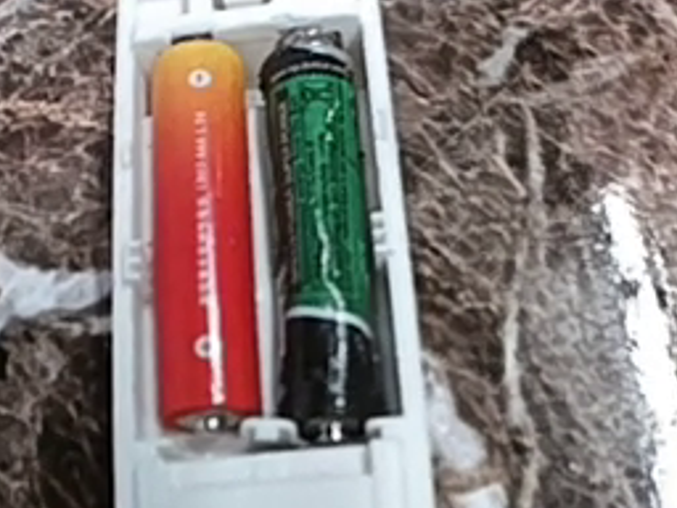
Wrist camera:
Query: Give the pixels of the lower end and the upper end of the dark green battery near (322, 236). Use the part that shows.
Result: (338, 442) and (305, 29)
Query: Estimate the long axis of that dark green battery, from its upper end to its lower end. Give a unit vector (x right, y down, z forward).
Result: [0.07, 0.90, -0.44]
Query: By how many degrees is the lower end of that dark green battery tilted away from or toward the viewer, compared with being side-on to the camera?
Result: toward the viewer by 29 degrees
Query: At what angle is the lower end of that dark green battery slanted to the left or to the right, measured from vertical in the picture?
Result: to the right by 5 degrees
